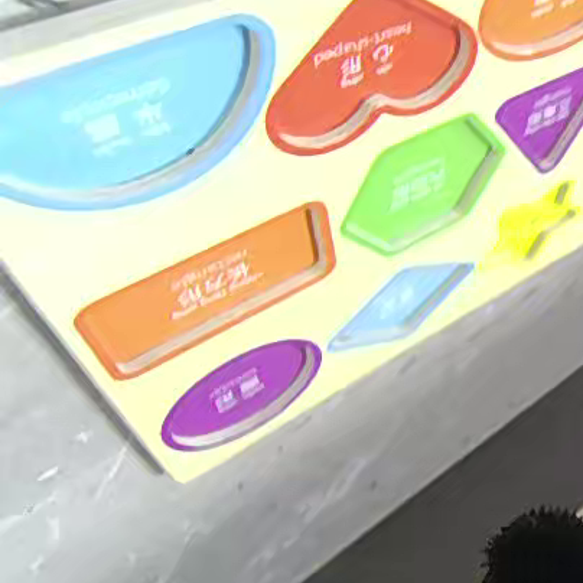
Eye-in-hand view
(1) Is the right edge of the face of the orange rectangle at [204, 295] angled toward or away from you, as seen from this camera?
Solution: away
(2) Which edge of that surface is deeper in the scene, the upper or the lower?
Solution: lower
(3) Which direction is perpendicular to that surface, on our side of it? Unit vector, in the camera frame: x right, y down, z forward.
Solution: x=0.57, y=0.67, z=-0.46
